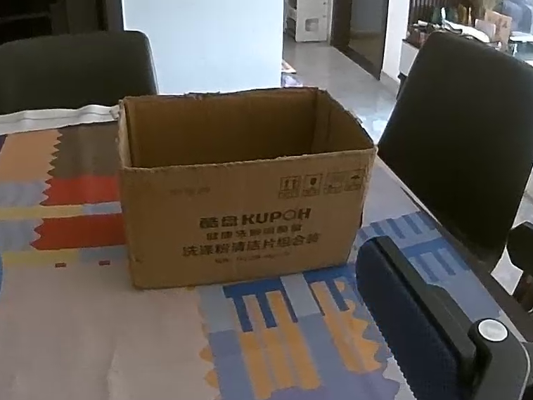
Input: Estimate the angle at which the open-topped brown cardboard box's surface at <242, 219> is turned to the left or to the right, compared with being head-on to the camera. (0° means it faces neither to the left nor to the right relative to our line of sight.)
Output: Right by 15 degrees.
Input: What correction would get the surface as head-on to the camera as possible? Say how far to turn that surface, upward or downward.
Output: Turn it up by 41 degrees.
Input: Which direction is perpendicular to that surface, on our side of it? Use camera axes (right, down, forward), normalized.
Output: [0.24, 0.61, -0.75]
